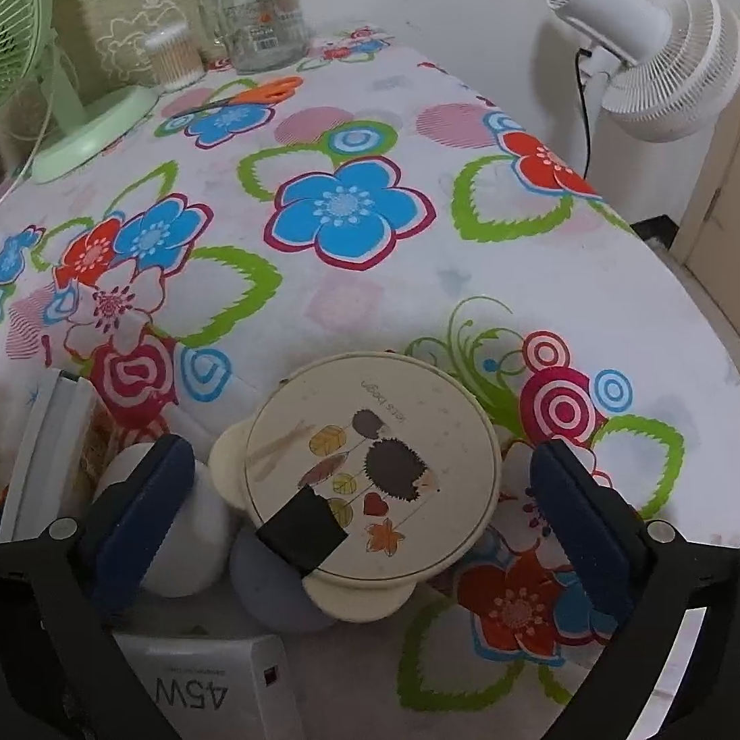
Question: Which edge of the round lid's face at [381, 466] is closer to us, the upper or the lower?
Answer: the lower edge

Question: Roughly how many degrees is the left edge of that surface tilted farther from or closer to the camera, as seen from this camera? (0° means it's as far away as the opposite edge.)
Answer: 0°

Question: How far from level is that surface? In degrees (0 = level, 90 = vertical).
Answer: 7°

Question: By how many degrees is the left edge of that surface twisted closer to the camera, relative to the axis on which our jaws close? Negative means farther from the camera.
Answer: -3

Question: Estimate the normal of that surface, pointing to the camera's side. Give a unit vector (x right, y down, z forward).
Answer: x=-0.03, y=-0.45, z=-0.89

